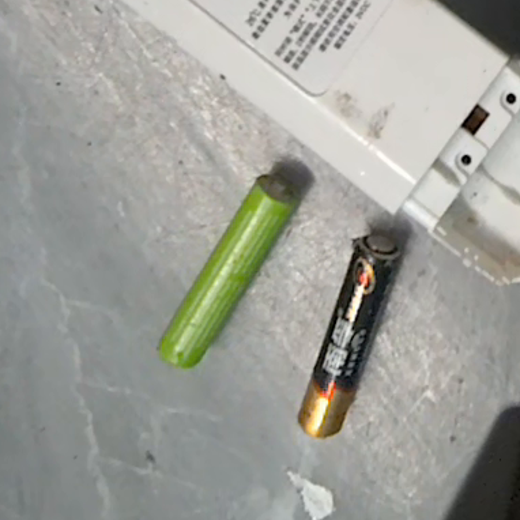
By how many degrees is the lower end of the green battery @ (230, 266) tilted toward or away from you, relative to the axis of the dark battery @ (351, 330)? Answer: Away by 3 degrees.
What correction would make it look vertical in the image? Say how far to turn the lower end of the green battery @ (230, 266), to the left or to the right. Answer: Turn it right by 32 degrees.
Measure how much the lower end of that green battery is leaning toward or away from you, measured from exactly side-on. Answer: Away by 30 degrees.
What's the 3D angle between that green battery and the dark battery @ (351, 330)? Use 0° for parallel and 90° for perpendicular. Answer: 14 degrees.
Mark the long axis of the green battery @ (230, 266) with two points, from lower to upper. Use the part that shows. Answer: (170, 363) and (285, 177)
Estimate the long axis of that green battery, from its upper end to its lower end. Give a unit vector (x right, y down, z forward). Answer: [-0.45, 0.75, 0.49]
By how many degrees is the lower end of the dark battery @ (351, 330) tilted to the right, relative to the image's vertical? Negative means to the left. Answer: -18
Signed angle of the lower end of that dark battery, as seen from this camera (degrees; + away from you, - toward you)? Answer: 29
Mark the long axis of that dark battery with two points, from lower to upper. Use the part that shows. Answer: (315, 437) and (383, 232)
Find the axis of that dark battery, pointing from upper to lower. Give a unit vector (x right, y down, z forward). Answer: [-0.24, 0.86, 0.45]
